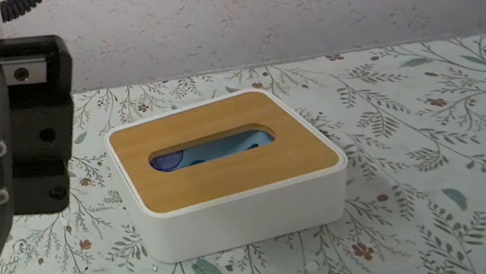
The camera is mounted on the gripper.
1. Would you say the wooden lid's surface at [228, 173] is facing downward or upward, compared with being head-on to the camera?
up
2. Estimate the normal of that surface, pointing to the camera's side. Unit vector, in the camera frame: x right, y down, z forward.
[0.01, -0.76, -0.65]
